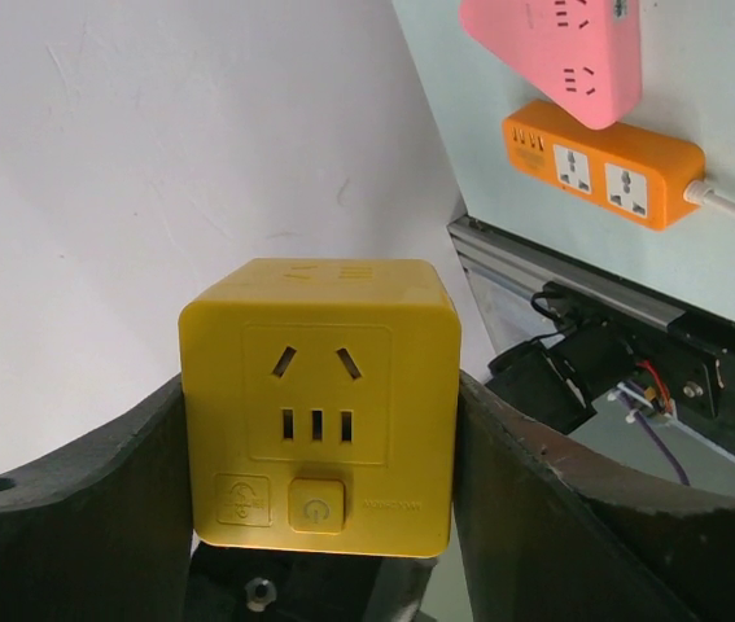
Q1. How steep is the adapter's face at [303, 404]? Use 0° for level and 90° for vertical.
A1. 76°

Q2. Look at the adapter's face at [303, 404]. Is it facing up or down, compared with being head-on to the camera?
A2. down

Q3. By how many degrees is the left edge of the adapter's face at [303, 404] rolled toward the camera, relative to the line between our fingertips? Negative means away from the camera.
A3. -4

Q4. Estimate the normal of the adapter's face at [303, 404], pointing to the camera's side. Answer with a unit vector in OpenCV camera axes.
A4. (-0.01, 0.19, -0.98)

